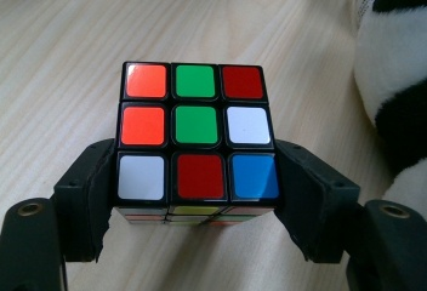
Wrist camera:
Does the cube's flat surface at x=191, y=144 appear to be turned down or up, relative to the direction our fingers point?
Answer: Up
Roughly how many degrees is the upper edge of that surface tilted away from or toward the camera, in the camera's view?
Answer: 22° away
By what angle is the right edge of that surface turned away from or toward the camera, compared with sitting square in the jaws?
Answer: 1° away
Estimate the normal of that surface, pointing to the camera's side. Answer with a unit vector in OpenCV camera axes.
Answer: (0.17, -0.37, -0.91)
